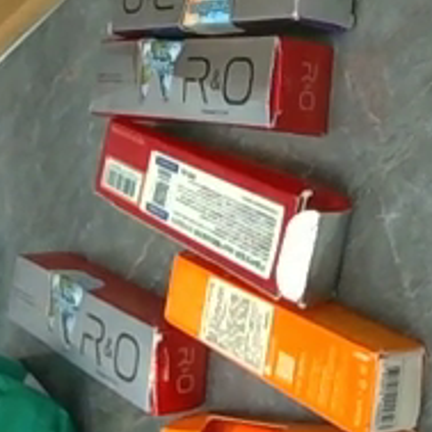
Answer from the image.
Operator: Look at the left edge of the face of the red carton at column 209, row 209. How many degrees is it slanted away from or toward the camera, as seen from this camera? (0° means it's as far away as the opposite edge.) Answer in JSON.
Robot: {"direction": "away", "degrees": 52}
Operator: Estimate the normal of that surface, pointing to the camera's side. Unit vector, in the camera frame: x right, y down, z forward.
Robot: (-0.78, -0.03, -0.63)
